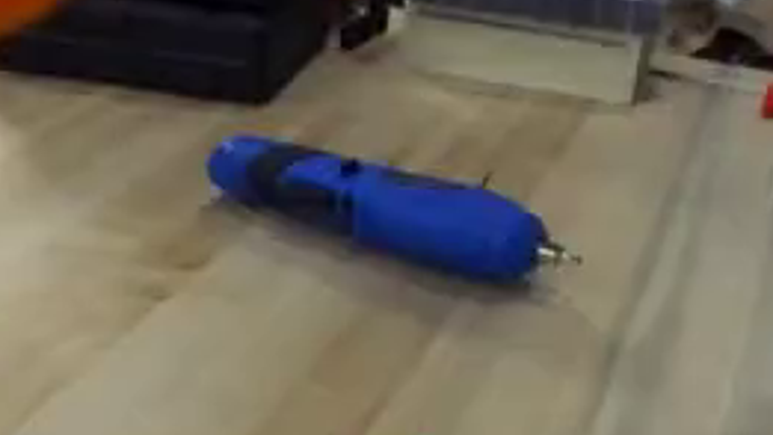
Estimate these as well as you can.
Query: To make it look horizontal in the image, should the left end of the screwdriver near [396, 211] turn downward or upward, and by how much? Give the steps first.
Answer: Ends: left [210, 154]; right [576, 266]
Result: Turn it down by 17 deg.
